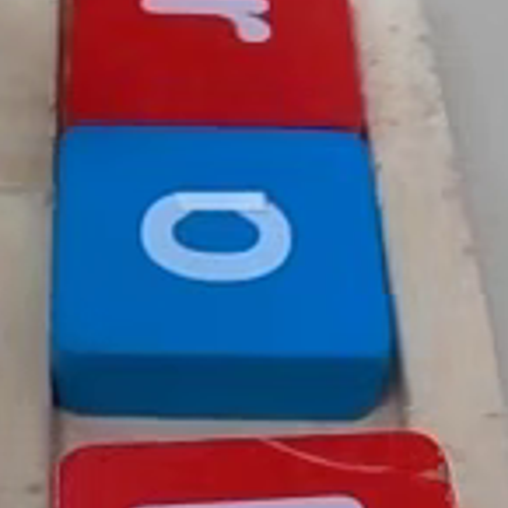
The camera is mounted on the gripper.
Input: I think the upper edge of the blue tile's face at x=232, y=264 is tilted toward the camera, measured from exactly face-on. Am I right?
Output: no
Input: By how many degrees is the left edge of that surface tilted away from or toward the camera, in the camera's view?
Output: 7° toward the camera
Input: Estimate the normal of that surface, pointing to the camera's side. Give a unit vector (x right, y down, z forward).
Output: [0.10, -0.70, -0.70]
